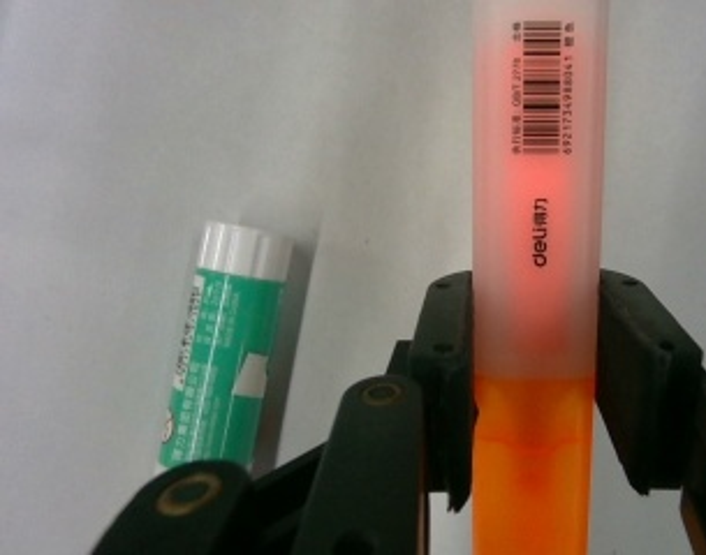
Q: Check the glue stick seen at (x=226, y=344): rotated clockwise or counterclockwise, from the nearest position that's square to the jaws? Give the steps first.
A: Ends: upper (x=252, y=228); lower (x=199, y=471)
Axis, lower to upper (right, down, forward): (0.20, -0.98, -0.02)
Fingers: (0.25, -0.30, 0.92)
Result: CW
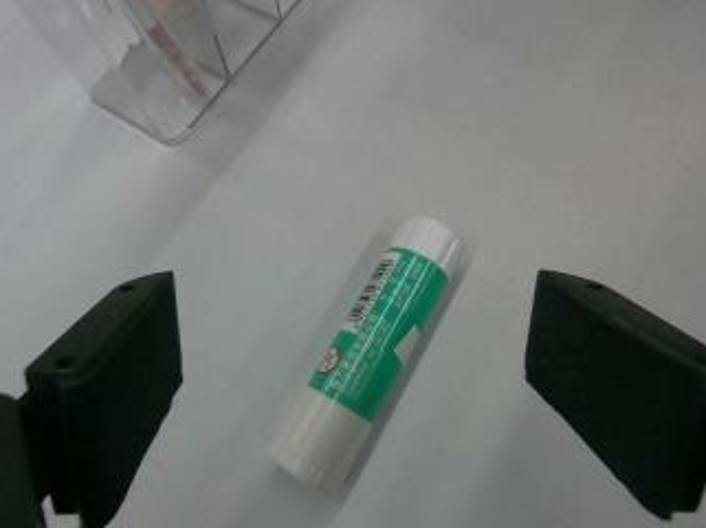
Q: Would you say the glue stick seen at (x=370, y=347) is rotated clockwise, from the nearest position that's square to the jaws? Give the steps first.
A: Ends: upper (x=435, y=221); lower (x=302, y=481)
Axis, lower to upper (right, down, forward): (0.46, -0.84, 0.29)
Fingers: (-0.07, -0.30, 0.95)
Result: yes
